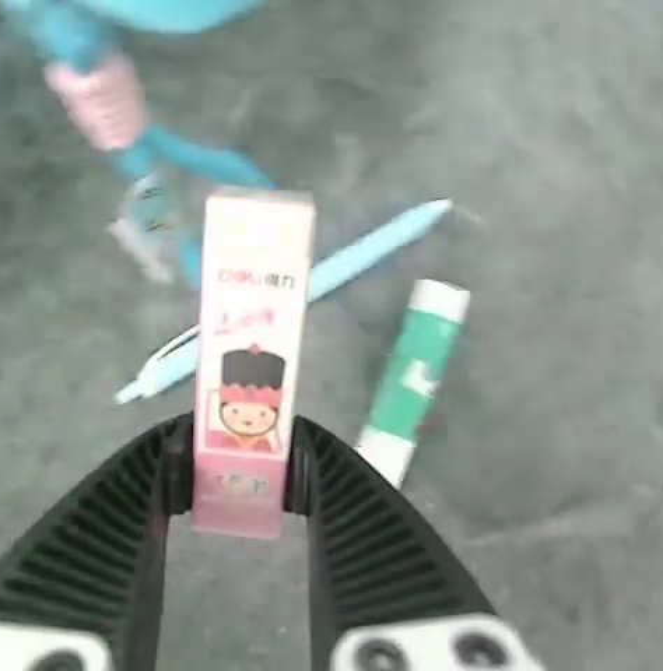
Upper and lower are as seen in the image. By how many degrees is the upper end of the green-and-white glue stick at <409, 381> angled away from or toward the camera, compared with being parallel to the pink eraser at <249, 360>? 27° away from the camera
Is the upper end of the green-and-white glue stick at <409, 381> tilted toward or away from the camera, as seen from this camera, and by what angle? 1° away from the camera
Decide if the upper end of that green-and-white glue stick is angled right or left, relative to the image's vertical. Right
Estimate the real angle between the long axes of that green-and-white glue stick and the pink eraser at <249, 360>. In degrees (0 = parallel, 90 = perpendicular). 28°
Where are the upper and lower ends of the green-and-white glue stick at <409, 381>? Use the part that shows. <443, 283> and <375, 480>
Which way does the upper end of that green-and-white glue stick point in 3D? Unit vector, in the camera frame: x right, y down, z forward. (0.33, -0.94, 0.05)
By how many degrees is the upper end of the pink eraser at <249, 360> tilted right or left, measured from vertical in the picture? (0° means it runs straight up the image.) 5° right
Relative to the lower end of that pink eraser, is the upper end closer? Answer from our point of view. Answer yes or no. Yes
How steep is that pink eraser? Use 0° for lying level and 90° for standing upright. 21°
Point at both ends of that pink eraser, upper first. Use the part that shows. <263, 190> and <234, 536>
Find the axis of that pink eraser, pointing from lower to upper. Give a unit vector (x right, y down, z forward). (0.13, -0.91, -0.38)
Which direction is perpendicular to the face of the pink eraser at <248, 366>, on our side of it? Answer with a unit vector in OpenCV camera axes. (0.05, 0.39, -0.92)
